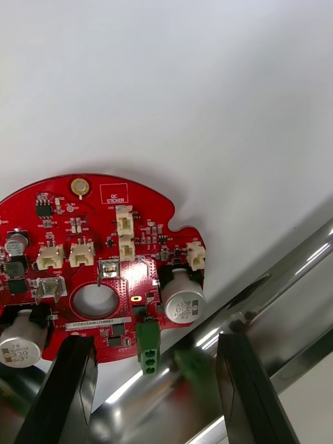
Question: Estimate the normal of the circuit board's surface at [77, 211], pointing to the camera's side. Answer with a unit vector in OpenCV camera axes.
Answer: x=0.15, y=0.42, z=-0.89

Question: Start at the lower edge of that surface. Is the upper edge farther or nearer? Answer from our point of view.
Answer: nearer

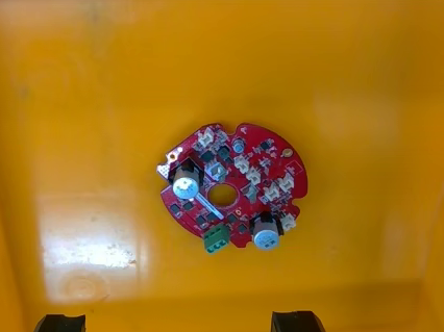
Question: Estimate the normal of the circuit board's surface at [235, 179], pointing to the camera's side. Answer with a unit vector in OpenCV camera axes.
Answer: x=0.01, y=0.52, z=-0.85

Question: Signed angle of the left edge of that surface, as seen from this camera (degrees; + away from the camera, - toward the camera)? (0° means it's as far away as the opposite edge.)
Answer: -3

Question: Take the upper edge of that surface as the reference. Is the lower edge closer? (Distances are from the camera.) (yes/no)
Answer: no

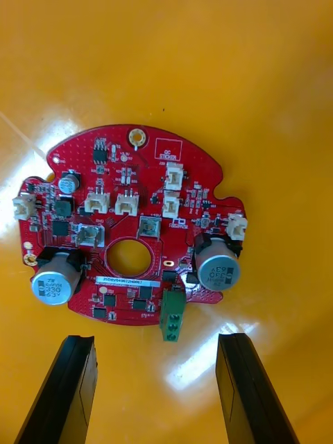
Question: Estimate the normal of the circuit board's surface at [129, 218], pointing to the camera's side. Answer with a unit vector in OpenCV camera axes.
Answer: x=0.01, y=0.40, z=-0.92

